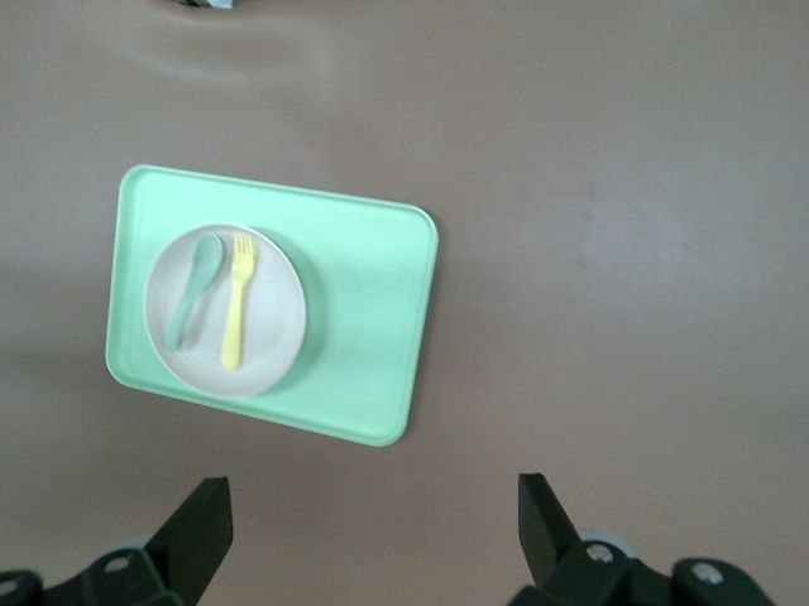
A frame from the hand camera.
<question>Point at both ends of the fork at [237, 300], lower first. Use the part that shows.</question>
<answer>[227, 369] and [248, 233]</answer>
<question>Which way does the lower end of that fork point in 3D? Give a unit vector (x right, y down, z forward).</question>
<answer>x=-0.18, y=0.98, z=0.11</answer>
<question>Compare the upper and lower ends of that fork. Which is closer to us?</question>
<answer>upper</answer>
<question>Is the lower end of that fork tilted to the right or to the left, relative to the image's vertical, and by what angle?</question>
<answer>8 degrees left</answer>
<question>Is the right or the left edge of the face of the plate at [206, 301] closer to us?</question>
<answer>right</answer>
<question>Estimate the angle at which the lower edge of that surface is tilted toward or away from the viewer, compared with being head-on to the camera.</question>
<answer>6 degrees away</answer>
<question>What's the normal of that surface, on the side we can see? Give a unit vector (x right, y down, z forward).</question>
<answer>x=-0.17, y=0.10, z=-0.98</answer>
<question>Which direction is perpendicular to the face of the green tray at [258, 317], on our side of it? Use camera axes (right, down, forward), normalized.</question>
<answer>x=-0.18, y=0.08, z=-0.98</answer>
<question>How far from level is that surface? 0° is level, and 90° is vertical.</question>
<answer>1 degree</answer>
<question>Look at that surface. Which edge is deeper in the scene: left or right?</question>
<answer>left</answer>
